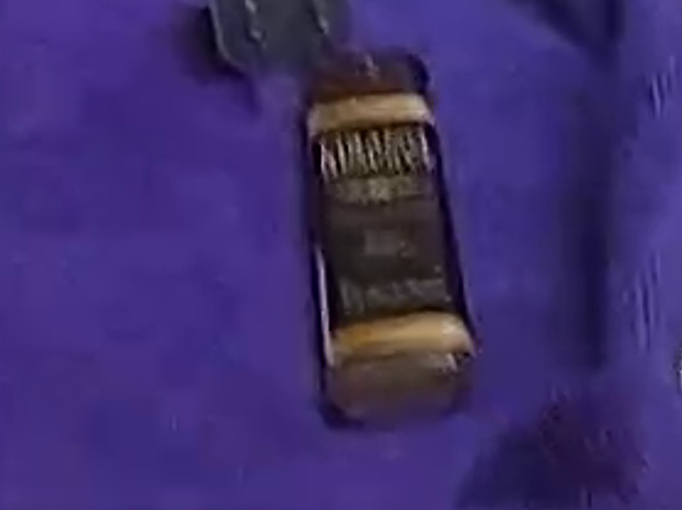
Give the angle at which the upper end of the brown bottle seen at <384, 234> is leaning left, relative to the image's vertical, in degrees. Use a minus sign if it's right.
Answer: 4
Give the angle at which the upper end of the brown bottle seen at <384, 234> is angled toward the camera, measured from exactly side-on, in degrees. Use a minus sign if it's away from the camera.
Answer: -48
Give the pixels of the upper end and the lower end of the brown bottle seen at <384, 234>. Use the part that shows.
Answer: <370, 51> and <398, 418>
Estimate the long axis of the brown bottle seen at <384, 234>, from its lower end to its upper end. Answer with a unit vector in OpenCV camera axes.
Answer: (-0.03, -0.69, 0.73)
